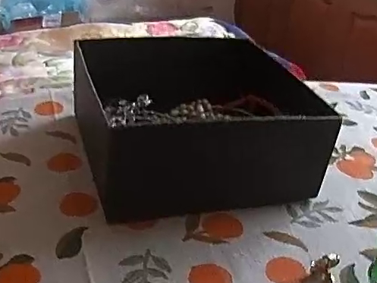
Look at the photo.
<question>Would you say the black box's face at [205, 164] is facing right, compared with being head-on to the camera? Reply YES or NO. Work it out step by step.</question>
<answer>Normal (right, down, forward): (0.32, 0.52, -0.79)
Result: YES</answer>
